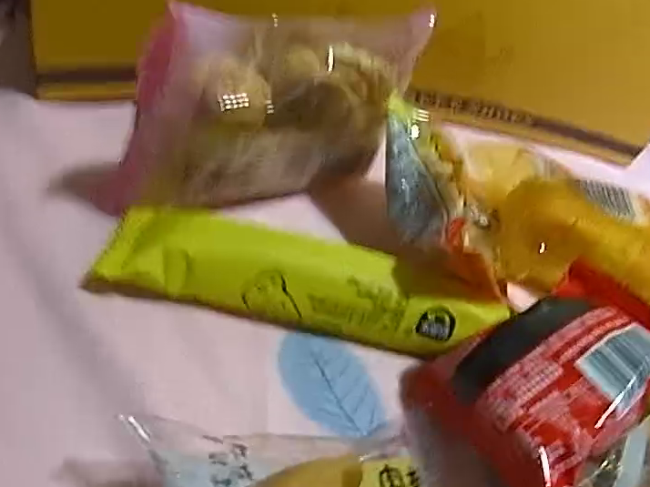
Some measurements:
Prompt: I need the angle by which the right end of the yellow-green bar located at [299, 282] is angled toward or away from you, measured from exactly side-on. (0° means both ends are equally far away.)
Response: Away by 5°

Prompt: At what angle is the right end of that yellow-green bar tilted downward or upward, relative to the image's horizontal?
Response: Down by 13°

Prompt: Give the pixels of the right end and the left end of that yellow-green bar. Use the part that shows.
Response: [505, 336] and [91, 240]

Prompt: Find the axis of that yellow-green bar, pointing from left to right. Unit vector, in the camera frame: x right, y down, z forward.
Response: (0.97, 0.24, 0.10)

